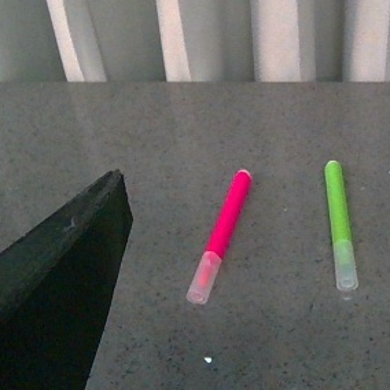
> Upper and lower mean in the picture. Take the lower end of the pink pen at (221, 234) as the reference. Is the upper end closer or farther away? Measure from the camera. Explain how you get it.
Ends: upper (246, 170); lower (195, 303)
Axis, lower to upper (right, down, forward): (0.32, -0.68, 0.66)
Result: Farther away.
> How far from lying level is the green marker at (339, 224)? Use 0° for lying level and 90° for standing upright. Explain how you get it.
Ends: upper (332, 161); lower (348, 290)
Axis, lower to upper (right, down, forward): (0.12, -0.68, 0.72)
Up: (-0.12, -0.75, -0.65)
Result: 2°.
